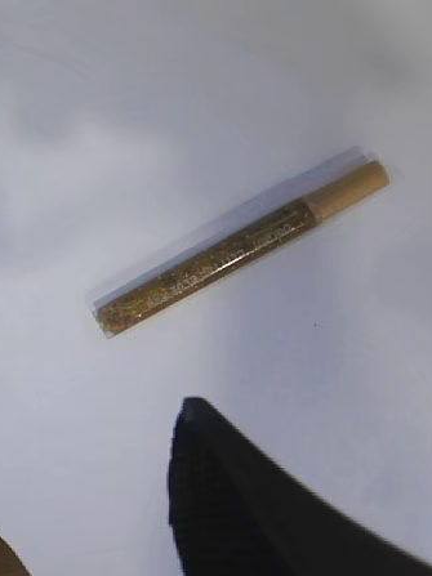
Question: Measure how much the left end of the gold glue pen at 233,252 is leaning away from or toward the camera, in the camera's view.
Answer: toward the camera by 6°

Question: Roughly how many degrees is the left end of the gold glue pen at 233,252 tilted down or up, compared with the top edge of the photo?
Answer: down by 29°

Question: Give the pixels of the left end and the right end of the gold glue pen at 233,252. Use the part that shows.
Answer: 100,324 and 385,169

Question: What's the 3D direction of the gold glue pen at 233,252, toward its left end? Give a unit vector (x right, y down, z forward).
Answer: x=-0.87, y=0.49, z=-0.05

